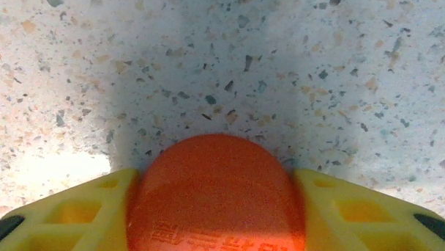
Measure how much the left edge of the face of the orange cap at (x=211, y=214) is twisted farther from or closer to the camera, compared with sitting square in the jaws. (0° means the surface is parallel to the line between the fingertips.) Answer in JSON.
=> {"direction": "none", "degrees": 0}
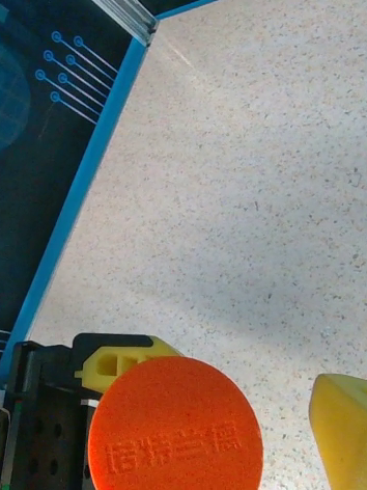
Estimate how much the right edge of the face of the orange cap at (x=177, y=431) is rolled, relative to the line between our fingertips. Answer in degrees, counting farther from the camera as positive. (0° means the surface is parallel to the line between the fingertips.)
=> -2
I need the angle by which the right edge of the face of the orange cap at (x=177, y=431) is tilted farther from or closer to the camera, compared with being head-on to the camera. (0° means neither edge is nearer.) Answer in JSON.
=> {"direction": "farther", "degrees": 2}
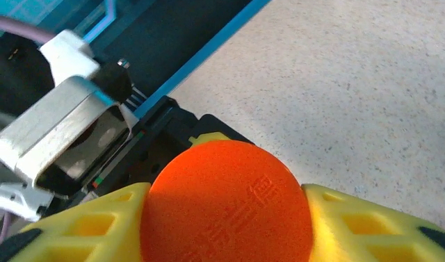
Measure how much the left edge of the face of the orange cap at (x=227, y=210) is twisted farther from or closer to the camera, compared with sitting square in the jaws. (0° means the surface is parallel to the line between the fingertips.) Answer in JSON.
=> {"direction": "none", "degrees": 0}
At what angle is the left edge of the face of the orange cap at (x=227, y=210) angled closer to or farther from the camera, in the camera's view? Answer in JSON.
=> {"direction": "none", "degrees": 0}
